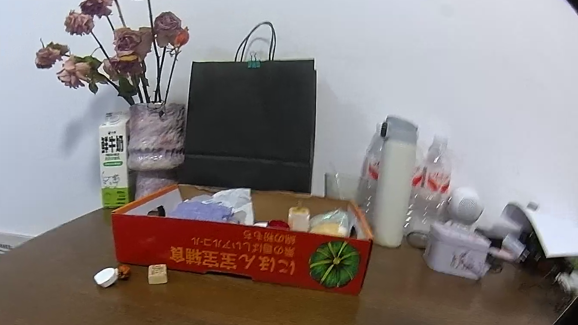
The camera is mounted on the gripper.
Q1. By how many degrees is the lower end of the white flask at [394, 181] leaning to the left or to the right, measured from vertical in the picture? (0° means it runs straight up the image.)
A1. left by 8°

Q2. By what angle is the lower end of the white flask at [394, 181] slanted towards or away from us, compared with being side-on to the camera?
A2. away by 6°

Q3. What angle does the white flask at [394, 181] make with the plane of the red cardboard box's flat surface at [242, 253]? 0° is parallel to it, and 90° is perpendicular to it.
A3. 4°

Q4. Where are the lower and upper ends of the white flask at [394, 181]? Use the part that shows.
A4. [383, 245] and [402, 117]

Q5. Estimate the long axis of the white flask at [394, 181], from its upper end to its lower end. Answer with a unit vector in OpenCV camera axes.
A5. x=-0.08, y=0.99, z=0.08

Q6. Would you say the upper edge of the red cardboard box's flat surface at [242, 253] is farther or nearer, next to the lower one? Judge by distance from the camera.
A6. nearer

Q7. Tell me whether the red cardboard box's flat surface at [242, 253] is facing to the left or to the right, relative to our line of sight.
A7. left

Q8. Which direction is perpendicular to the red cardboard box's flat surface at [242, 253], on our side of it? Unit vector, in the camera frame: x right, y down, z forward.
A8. x=-0.08, y=0.14, z=-0.99

